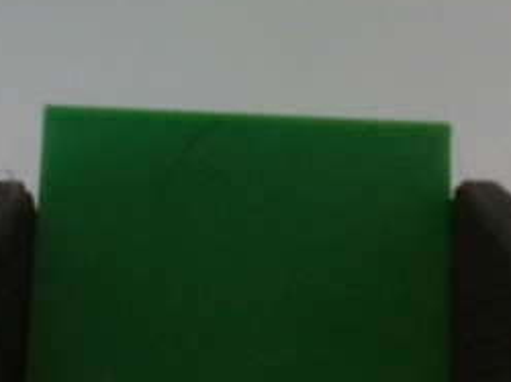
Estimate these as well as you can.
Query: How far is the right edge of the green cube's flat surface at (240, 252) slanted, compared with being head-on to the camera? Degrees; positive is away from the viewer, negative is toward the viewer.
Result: 6
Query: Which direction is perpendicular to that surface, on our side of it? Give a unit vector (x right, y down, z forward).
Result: (0.13, -0.05, -0.99)
